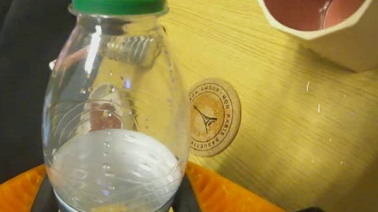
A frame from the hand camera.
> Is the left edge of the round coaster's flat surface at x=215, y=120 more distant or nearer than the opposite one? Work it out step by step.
Normal (right, down, forward): x=-0.78, y=-0.14, z=-0.62
Result: more distant
